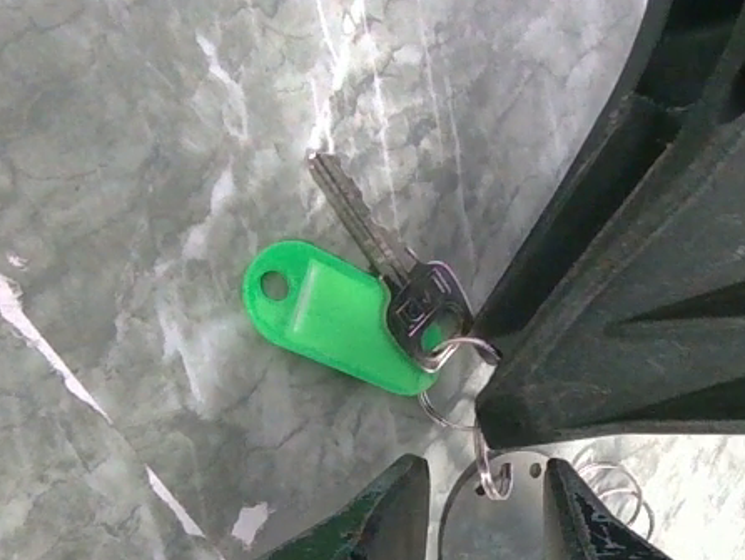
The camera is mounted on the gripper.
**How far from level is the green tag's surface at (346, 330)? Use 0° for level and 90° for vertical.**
4 degrees.

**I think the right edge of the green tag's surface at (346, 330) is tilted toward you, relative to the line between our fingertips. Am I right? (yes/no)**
No.

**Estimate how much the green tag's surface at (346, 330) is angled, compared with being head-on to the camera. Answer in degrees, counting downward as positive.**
-1

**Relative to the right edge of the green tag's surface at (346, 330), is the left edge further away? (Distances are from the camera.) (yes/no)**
No.

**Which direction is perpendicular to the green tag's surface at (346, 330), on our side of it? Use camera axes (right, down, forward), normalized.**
(0.53, -0.06, -0.85)

